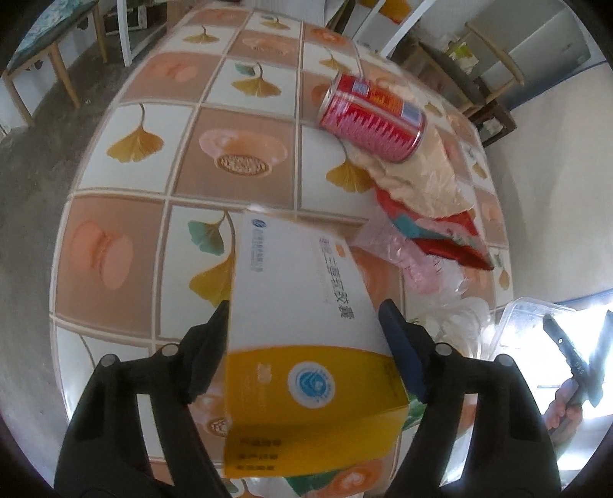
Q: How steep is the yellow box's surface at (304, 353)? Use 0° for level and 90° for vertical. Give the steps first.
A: Normal (right, down, forward): (0.28, -0.78, -0.56)
Up: (0.34, -0.24, -0.91)
Result: 38 deg
